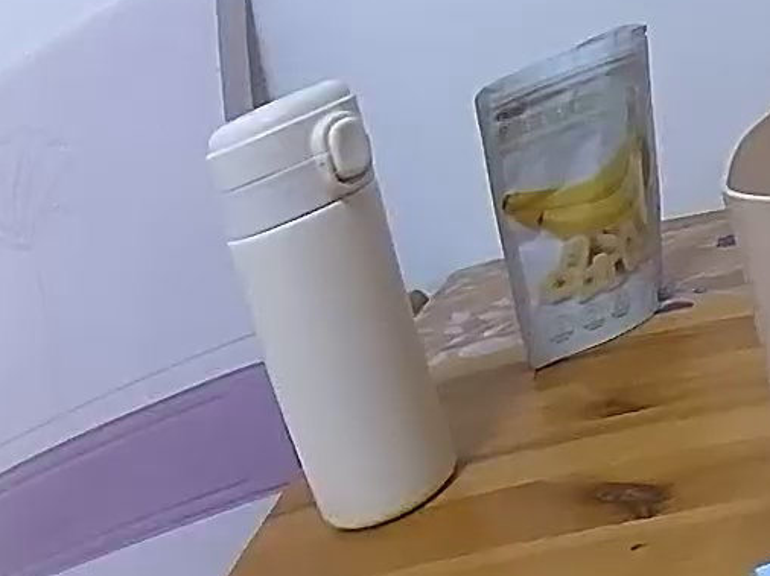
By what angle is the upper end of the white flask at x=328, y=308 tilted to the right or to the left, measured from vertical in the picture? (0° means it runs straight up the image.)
to the left by 15 degrees
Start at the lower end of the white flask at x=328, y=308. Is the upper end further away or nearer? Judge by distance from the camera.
nearer
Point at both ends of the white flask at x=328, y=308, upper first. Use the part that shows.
x=281, y=97 and x=391, y=518
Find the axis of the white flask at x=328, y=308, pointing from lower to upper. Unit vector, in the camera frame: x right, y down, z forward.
x=-0.28, y=-0.92, z=-0.27
